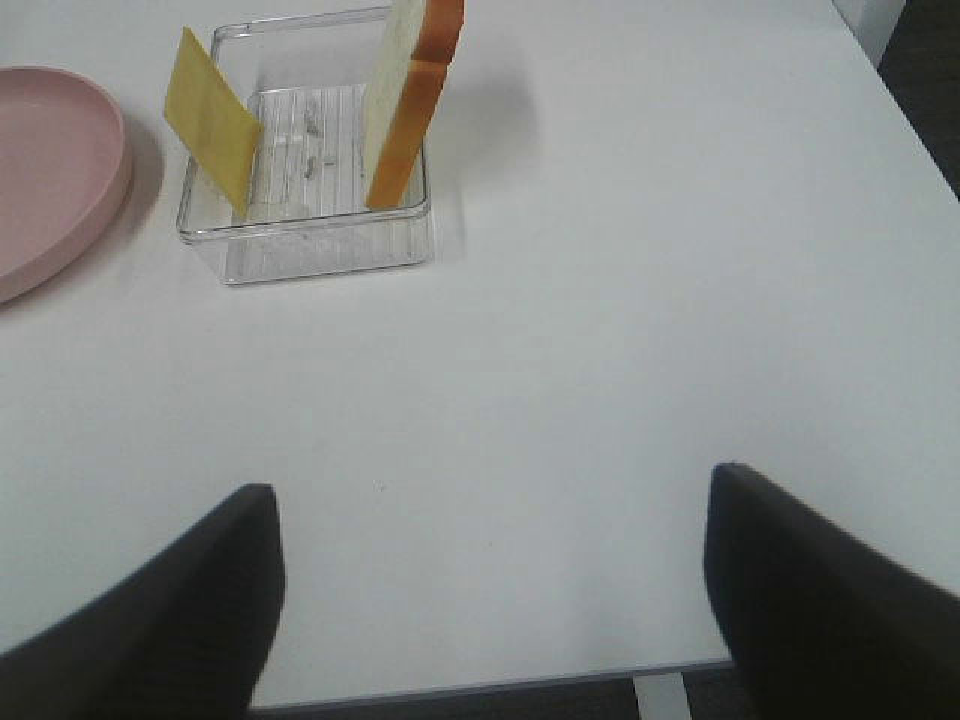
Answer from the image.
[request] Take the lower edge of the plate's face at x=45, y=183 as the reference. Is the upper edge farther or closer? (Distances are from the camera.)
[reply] farther
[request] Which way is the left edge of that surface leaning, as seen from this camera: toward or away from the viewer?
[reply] away from the viewer
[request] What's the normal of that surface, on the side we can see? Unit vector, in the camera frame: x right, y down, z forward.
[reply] x=-0.09, y=-0.52, z=-0.85
